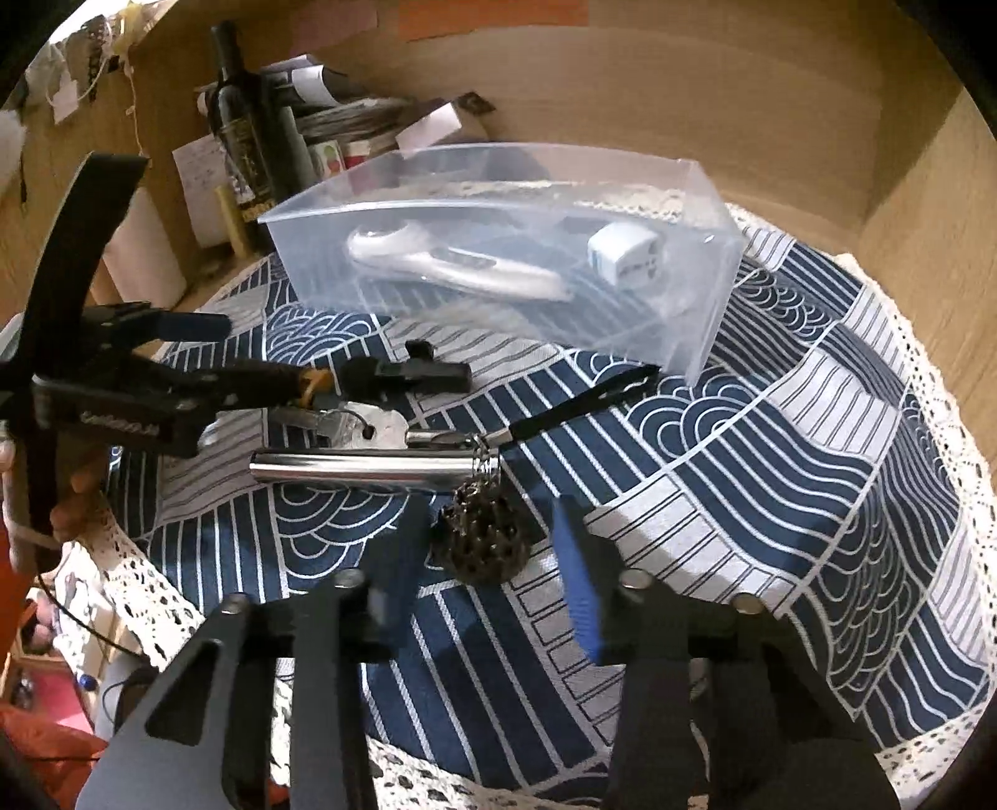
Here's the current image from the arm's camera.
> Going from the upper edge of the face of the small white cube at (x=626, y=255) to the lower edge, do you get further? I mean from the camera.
yes
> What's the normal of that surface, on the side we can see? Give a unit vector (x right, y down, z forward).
(-0.36, 0.75, -0.56)
